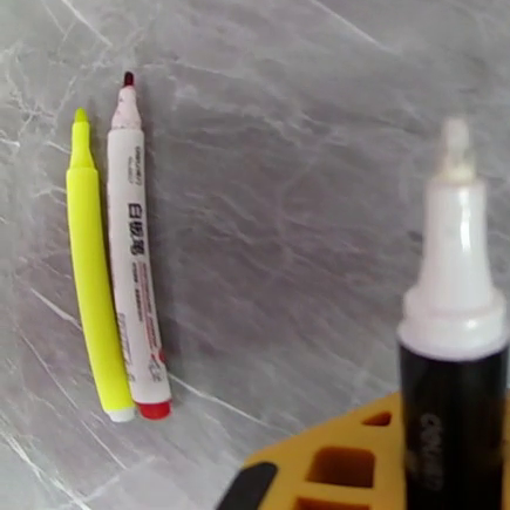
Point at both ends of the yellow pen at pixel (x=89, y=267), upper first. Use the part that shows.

(x=83, y=108) and (x=123, y=421)

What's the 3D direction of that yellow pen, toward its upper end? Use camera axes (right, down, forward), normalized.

[-0.15, -0.99, 0.06]

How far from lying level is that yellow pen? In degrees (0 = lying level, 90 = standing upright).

2 deg

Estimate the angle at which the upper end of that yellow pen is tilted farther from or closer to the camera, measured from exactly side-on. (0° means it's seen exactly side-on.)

4 deg farther

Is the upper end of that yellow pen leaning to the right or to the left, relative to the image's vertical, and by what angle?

7 deg left

